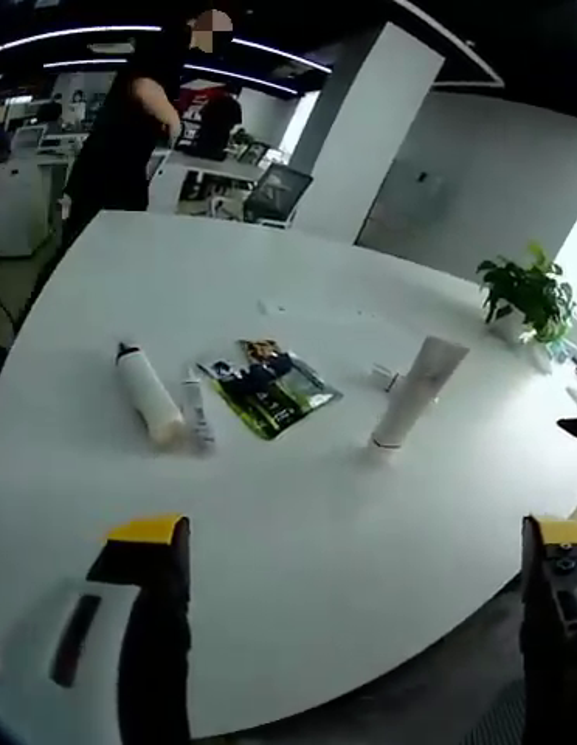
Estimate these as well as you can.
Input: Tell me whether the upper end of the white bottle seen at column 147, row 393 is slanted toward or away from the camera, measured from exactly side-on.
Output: away
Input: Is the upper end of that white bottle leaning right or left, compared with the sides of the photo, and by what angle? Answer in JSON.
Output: {"direction": "left", "degrees": 29}
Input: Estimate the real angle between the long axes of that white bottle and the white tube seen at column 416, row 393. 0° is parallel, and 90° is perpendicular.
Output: 87°
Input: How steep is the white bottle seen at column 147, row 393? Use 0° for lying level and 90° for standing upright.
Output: 3°
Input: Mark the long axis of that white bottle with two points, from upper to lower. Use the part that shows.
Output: column 121, row 342 and column 176, row 441
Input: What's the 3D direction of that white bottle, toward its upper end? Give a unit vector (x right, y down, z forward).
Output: (-0.63, -0.64, 0.44)
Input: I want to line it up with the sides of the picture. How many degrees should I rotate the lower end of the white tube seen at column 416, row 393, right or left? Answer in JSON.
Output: {"turn": "right", "degrees": 33}
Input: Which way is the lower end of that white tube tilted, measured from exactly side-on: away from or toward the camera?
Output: away
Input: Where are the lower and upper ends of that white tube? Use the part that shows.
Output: column 379, row 448 and column 452, row 337
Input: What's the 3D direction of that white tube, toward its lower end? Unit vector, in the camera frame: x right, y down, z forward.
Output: (-0.29, 0.77, 0.57)
